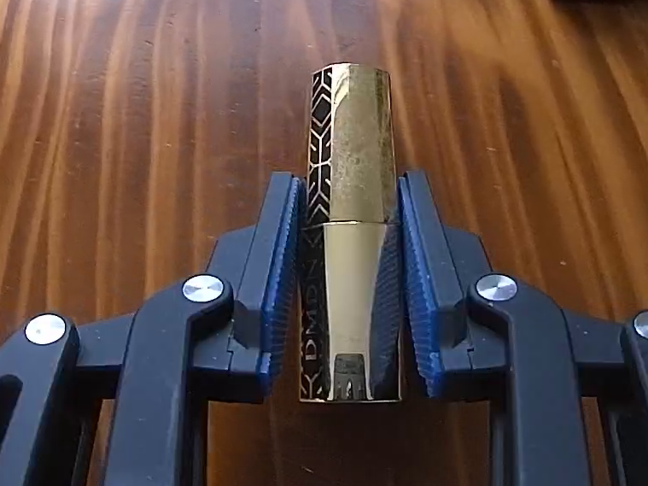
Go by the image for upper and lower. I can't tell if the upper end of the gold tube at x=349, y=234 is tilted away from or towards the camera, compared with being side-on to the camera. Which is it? away
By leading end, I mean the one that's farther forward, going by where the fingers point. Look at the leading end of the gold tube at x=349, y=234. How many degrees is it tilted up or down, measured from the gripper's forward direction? up by 38 degrees
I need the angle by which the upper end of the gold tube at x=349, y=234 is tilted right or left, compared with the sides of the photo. right by 1 degree
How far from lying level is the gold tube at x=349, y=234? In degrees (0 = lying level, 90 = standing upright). 2 degrees
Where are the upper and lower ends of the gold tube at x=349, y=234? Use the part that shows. x=351, y=63 and x=347, y=402
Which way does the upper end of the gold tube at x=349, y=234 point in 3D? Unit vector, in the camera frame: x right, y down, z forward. [0.03, -0.96, 0.28]
